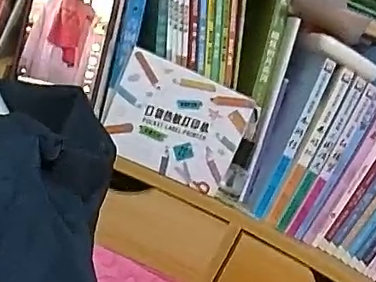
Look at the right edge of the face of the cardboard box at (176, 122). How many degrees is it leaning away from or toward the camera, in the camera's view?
Away from the camera by 7 degrees
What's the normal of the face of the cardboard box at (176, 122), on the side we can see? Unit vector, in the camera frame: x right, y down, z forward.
[0.14, 0.13, -0.98]
